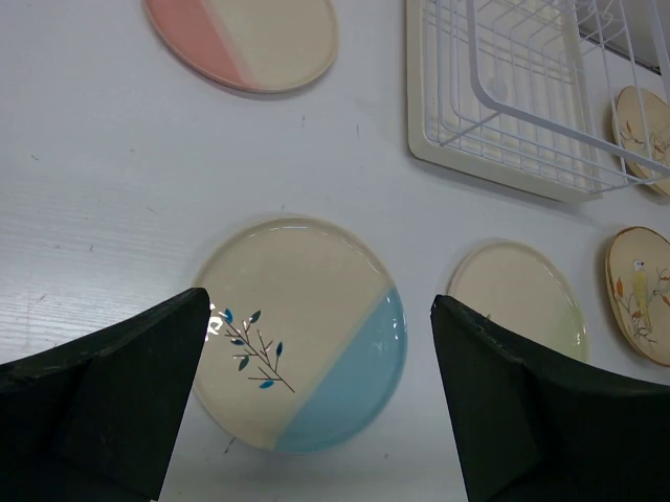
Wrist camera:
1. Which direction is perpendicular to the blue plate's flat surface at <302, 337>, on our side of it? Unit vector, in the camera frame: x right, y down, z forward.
(0.38, -0.26, -0.89)
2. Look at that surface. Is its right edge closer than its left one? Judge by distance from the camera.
no
